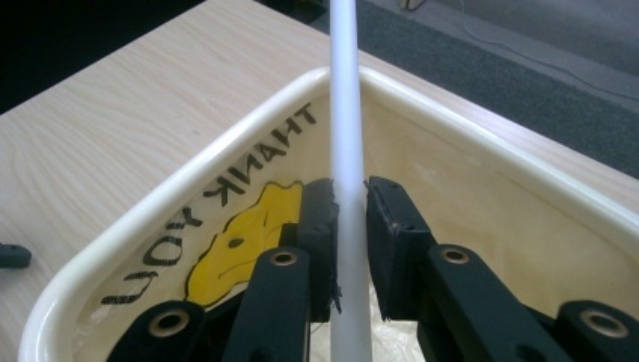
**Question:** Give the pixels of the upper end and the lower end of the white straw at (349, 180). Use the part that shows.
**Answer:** (339, 0) and (359, 361)

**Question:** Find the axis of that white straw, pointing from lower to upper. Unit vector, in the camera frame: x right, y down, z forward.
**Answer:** [-0.01, -0.92, 0.40]

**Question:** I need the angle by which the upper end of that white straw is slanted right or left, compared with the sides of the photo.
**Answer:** 3° left

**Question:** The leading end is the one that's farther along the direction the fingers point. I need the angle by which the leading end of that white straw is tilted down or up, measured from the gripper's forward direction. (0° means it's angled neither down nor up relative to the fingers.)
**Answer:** 48° up

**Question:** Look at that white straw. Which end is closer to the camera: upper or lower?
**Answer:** the lower end

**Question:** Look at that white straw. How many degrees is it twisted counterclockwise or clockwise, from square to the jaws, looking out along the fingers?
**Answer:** 1° counterclockwise

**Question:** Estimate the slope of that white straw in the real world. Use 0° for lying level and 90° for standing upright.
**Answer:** 8°

